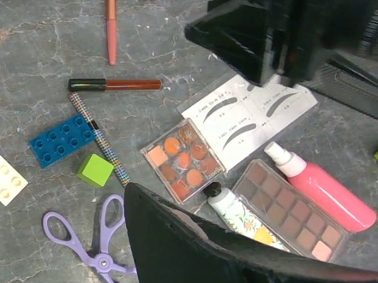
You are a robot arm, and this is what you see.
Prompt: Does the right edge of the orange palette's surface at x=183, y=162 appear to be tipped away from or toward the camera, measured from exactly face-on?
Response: Away from the camera

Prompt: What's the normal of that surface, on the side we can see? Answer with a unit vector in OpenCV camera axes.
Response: (0.50, -0.18, -0.84)

